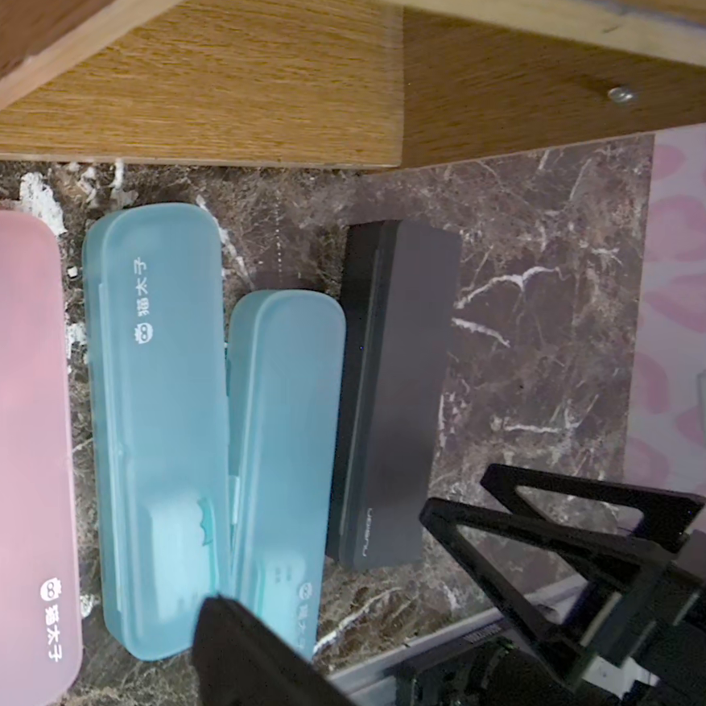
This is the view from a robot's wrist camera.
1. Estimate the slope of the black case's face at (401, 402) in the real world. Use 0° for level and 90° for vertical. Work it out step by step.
Normal (right, down, forward): x=0.86, y=0.10, z=-0.49
Up: x=0.85, y=0.11, z=-0.51
Result: 1°.
